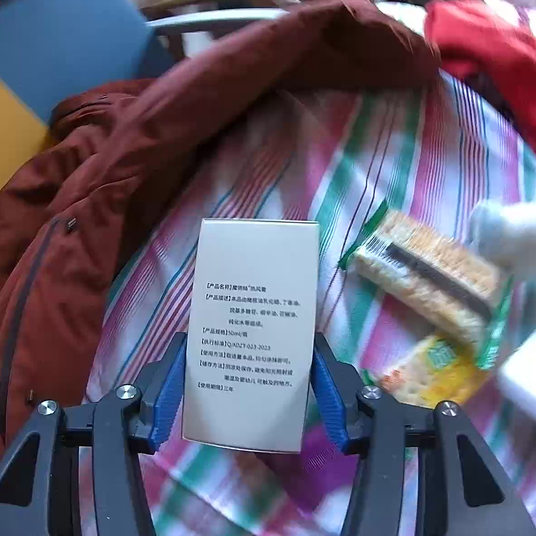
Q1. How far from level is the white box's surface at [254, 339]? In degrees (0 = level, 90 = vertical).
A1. 6 deg.

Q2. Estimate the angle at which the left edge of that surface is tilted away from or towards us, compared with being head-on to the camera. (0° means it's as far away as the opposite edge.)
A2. 7 deg away from us.

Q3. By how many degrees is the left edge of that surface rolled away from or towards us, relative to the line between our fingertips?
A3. 9 deg away from us.

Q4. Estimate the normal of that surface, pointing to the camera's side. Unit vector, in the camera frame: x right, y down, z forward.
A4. [-0.07, -0.24, -0.97]

